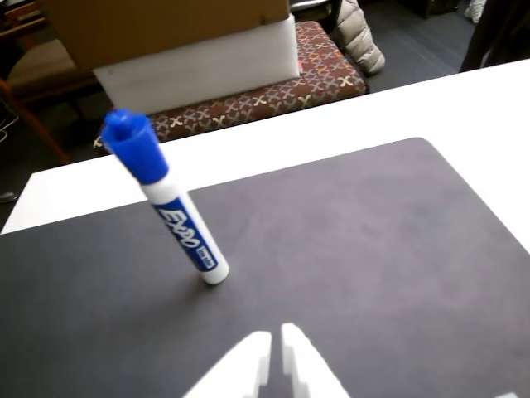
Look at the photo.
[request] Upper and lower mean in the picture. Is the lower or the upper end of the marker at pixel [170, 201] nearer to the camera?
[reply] upper
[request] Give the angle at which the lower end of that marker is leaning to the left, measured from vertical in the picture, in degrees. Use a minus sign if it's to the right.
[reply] -32
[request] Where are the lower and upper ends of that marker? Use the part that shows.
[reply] [221, 281] and [113, 111]
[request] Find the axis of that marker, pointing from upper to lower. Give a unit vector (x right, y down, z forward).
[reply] x=0.17, y=0.66, z=0.73
